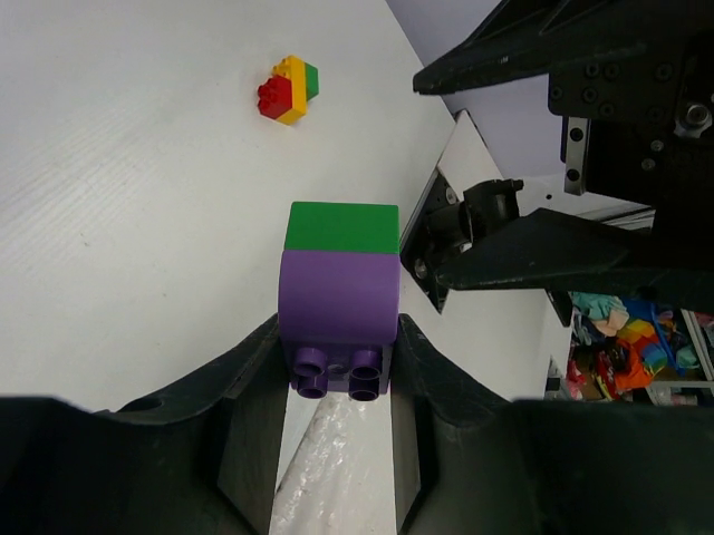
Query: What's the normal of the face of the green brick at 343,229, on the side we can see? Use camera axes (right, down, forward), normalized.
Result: x=0.01, y=-0.59, z=-0.81
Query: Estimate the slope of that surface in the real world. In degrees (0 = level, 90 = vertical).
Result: 50 degrees
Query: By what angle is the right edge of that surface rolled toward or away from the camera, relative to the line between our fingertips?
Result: 0 degrees
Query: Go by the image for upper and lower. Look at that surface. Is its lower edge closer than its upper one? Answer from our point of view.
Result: Yes
